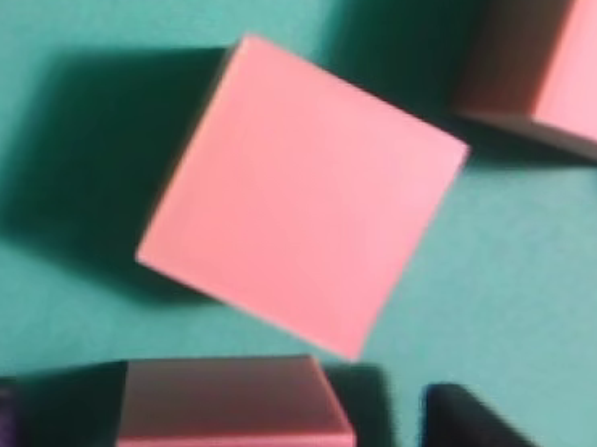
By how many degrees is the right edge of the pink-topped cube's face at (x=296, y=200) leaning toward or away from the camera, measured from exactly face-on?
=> away from the camera by 7 deg
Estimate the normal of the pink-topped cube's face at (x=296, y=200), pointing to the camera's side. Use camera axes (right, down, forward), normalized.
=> [0.12, 0.15, -0.98]
